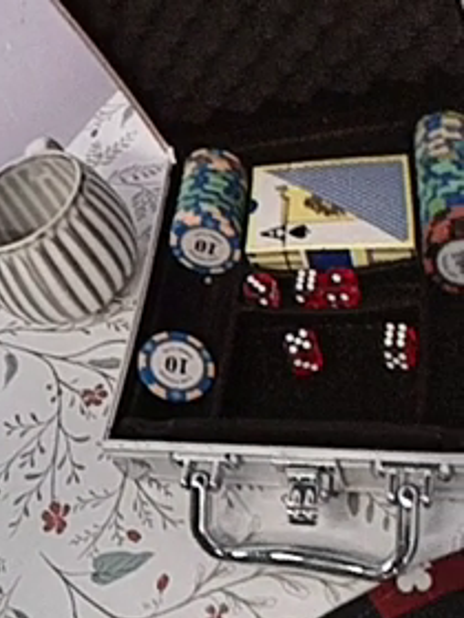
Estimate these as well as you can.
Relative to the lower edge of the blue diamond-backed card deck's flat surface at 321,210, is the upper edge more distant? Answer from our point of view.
Yes
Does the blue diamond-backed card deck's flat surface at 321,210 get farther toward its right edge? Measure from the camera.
No
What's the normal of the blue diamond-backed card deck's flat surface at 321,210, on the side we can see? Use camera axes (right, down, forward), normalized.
x=-0.25, y=-0.60, z=-0.76
